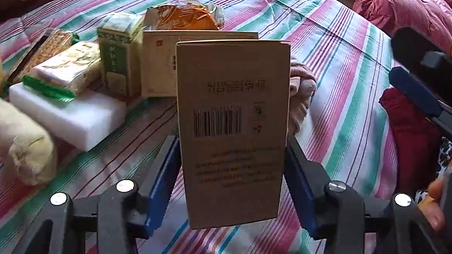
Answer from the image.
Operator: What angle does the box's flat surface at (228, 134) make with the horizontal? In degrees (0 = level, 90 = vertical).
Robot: 53 degrees
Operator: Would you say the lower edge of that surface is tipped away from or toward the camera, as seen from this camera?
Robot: away
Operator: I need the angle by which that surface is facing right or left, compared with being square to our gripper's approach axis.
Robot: 10 degrees right
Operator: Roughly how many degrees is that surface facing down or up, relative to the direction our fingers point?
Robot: 7 degrees up
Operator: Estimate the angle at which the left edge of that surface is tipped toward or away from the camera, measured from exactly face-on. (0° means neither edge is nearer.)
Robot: 12 degrees toward
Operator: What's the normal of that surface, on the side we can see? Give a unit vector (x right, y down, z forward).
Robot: [0.17, 0.35, -0.92]
